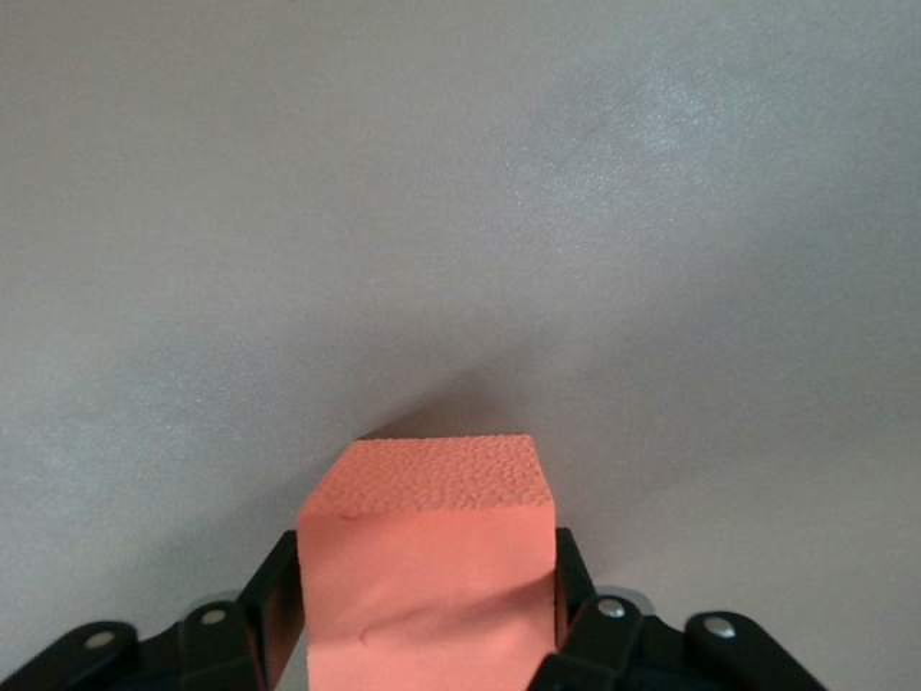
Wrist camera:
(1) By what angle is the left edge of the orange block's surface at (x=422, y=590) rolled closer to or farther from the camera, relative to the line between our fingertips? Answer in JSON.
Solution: {"direction": "none", "degrees": 0}
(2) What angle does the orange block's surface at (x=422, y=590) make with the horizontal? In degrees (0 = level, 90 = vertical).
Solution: 4°
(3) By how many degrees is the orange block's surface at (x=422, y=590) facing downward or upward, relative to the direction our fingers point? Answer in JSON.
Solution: {"direction": "up", "degrees": 4}
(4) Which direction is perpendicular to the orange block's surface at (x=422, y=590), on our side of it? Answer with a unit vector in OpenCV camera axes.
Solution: (0.01, 0.04, -1.00)
